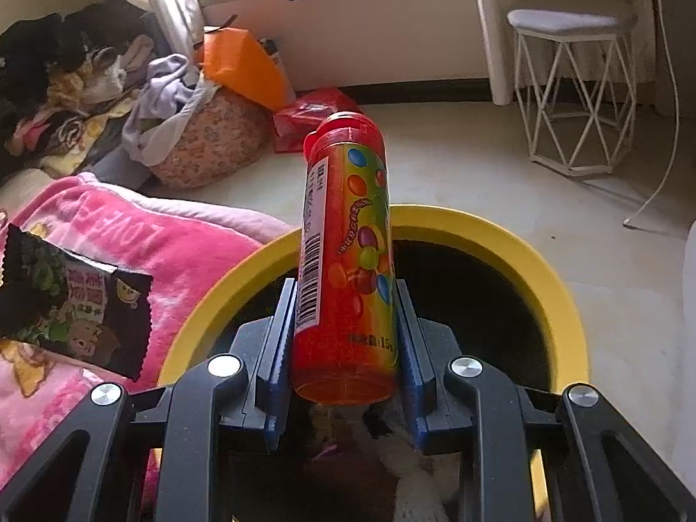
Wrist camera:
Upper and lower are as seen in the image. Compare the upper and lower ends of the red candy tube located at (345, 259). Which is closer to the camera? the lower end
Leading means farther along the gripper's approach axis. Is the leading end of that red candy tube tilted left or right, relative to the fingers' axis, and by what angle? left by 1 degree
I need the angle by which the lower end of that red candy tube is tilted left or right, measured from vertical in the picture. right by 1 degree
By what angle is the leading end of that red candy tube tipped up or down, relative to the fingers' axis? up by 34 degrees
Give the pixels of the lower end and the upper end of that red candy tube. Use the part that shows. (346, 406) and (344, 112)
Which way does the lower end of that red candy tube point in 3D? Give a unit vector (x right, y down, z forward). [0.01, 0.85, -0.53]
